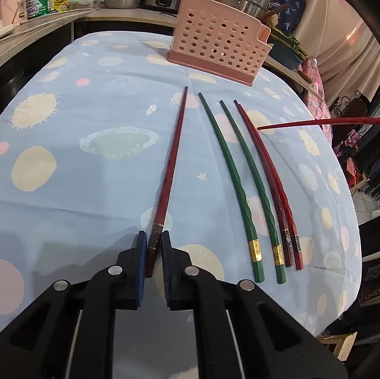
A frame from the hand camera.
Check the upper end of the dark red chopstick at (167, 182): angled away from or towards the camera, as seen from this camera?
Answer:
Away from the camera.
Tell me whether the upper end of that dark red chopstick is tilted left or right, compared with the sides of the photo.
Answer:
Right.
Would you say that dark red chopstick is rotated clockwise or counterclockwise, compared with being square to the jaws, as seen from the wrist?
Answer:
Clockwise.
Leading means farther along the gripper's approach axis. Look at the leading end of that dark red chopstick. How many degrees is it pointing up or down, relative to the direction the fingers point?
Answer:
Up by 46 degrees.
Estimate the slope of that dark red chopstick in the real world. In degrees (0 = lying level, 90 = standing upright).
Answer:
0 degrees.
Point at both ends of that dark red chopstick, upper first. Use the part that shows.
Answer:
(186, 86) and (146, 277)
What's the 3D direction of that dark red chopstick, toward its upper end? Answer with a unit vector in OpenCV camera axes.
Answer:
x=0.12, y=-0.86, z=0.50
